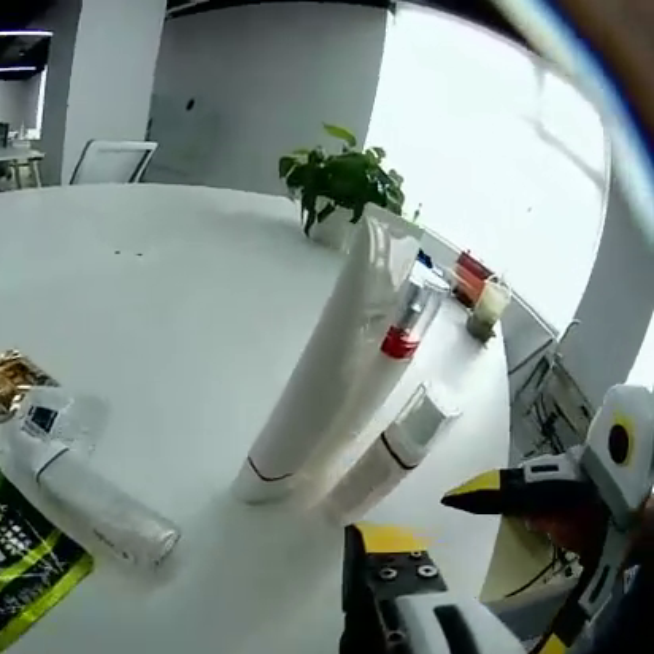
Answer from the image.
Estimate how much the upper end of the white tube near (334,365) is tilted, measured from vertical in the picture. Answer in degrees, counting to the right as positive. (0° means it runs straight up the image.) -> 27
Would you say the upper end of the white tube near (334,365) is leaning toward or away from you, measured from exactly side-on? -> Toward me.
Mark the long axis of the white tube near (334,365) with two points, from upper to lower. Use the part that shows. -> (396,216) and (248,504)
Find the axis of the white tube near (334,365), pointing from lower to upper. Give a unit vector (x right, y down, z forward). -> [0.39, -0.83, -0.40]
